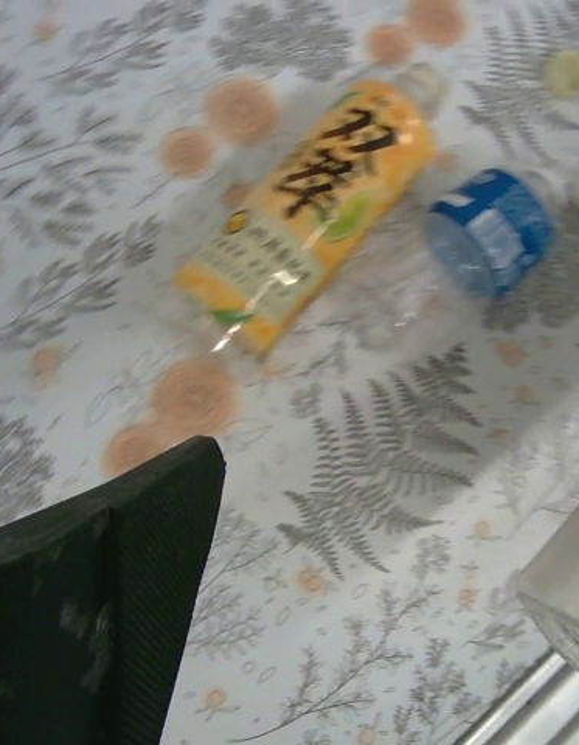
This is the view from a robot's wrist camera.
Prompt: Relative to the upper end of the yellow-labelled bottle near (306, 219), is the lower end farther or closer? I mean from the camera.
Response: closer

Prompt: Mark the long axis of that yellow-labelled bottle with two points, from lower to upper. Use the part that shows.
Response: (206, 336) and (411, 97)

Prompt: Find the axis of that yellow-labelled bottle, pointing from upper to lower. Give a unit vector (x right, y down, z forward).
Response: [-0.61, 0.78, -0.13]

